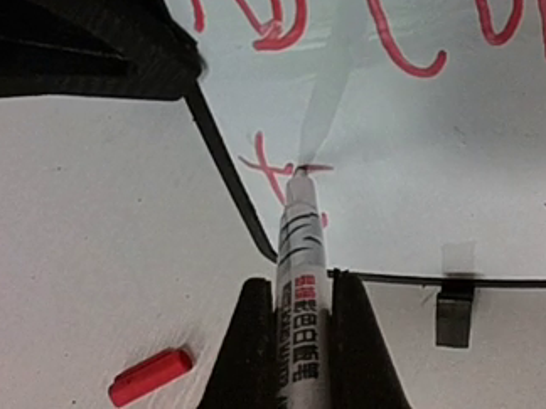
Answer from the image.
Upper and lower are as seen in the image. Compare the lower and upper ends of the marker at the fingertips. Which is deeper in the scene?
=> The upper end
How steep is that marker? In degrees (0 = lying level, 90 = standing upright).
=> 47°
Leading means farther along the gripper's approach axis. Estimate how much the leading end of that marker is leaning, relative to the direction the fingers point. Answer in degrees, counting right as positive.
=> -1
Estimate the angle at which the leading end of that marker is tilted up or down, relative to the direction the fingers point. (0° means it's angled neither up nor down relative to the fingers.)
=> 15° down
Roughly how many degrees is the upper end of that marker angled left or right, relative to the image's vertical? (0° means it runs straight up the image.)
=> 1° left
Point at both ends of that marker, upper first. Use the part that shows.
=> [301, 169] and [304, 408]
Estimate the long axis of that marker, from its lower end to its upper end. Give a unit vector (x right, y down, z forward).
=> [0.04, -0.51, 0.86]
